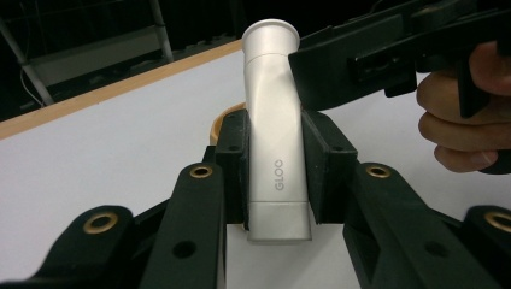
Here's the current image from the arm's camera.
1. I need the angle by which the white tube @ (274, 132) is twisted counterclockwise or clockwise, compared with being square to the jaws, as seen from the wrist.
counterclockwise by 2 deg
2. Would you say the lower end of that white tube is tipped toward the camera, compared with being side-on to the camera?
yes
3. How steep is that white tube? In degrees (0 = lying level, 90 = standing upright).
37 deg
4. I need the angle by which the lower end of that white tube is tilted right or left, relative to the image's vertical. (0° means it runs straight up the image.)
right by 3 deg
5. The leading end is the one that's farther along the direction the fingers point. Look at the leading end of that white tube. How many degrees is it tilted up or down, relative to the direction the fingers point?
up by 60 deg
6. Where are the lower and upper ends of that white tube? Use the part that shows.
(280, 241) and (268, 19)
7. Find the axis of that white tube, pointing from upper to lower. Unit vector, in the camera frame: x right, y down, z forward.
[0.04, 0.97, -0.22]
